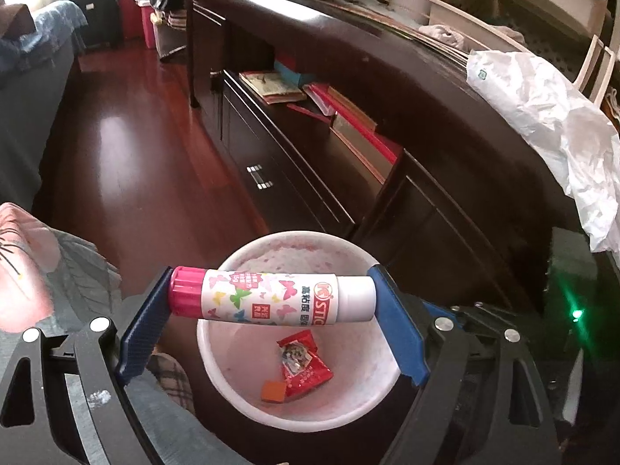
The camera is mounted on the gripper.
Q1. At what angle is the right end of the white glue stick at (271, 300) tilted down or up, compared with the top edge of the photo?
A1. Down by 3°

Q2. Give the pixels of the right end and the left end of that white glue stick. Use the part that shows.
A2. (375, 300) and (168, 290)

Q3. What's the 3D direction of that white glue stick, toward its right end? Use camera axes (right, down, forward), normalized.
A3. (0.99, 0.04, 0.12)

